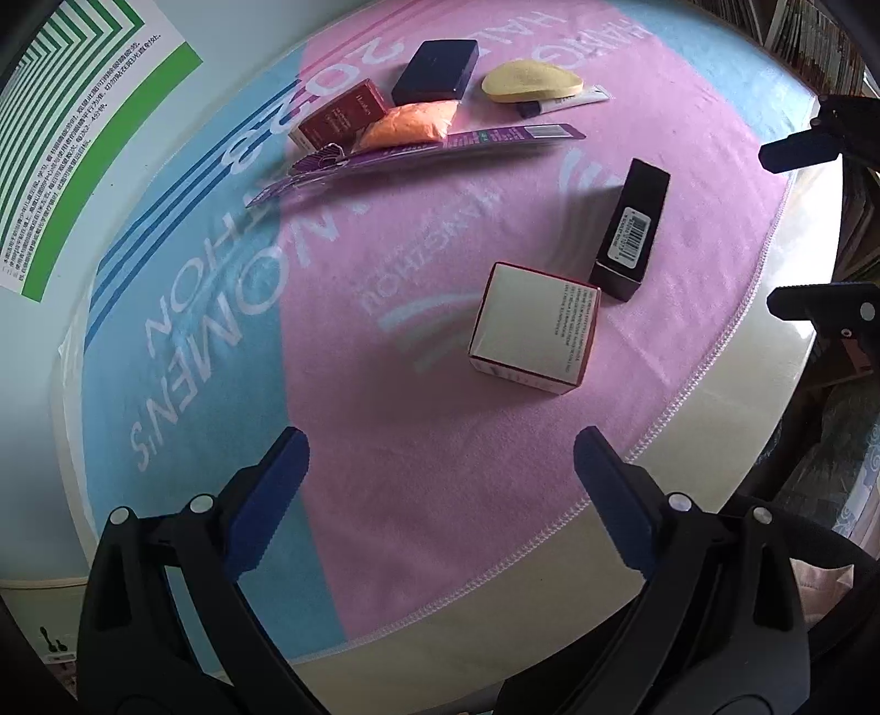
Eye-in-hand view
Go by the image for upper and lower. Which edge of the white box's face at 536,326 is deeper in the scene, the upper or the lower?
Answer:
Upper.
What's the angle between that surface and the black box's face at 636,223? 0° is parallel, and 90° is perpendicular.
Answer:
2°.
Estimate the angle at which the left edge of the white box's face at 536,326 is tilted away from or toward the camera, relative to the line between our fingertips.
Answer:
13° away.
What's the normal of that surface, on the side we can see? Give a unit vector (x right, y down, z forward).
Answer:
x=-0.21, y=-0.17, z=-0.96
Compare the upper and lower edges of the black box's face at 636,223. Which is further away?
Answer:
Upper.
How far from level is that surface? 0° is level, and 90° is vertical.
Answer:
1°.
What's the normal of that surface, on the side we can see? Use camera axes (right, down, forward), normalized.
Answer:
x=-0.23, y=-0.19, z=-0.96
